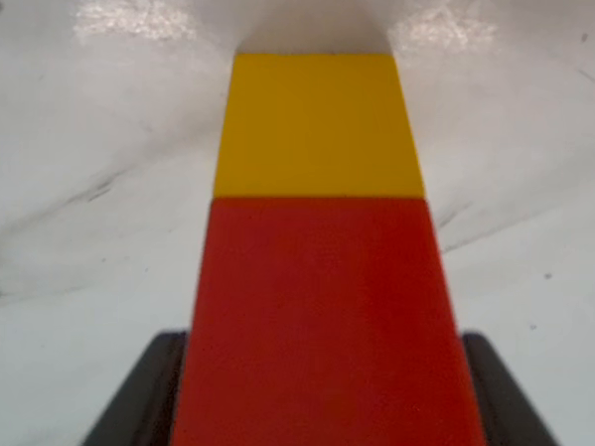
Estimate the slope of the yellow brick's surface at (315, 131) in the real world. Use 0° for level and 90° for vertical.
89°
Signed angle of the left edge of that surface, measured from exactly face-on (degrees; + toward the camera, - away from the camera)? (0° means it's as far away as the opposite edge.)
1
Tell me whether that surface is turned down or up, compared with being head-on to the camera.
up
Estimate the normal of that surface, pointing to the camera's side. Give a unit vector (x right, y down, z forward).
(0.00, -0.75, -0.66)
